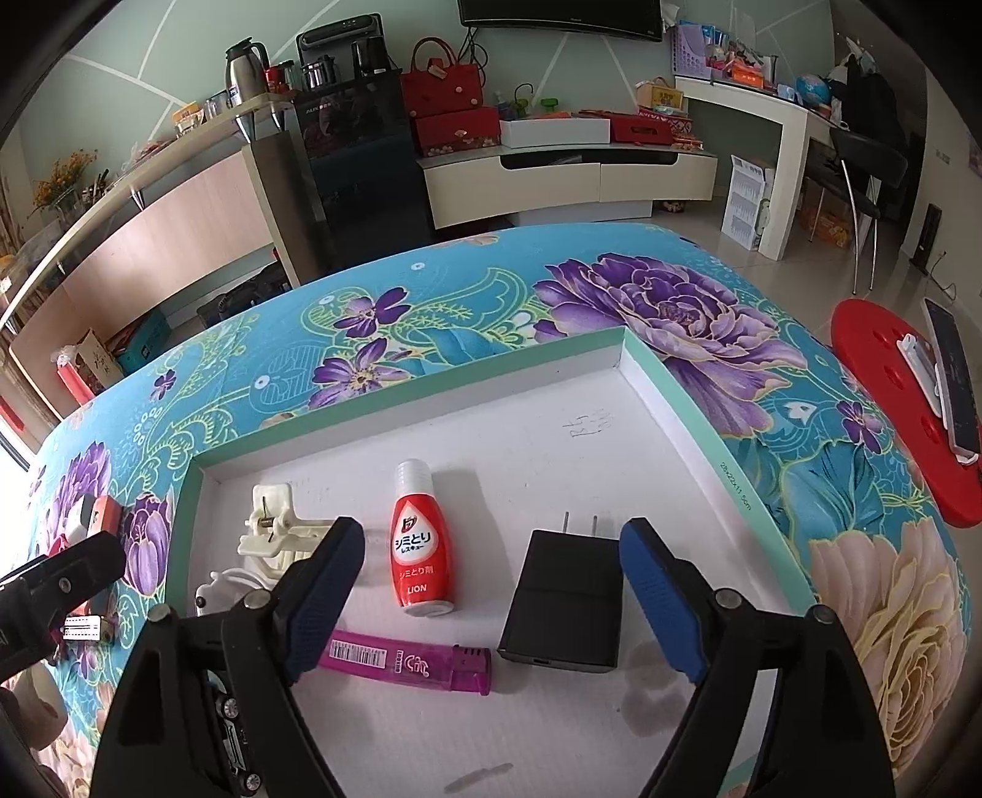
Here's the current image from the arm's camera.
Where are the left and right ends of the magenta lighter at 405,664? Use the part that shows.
320,648 and 491,672
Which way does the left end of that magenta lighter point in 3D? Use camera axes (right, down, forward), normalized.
[-0.99, 0.04, 0.12]
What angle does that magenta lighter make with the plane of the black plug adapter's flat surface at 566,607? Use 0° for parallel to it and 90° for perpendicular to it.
1°
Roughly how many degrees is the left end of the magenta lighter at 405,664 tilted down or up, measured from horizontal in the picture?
8° up
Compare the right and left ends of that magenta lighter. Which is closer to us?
right
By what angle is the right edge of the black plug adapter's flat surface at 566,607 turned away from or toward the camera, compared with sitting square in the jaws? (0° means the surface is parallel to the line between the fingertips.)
6° toward
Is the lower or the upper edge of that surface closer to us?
lower
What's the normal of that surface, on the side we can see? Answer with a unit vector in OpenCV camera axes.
[-0.09, -0.71, -0.69]
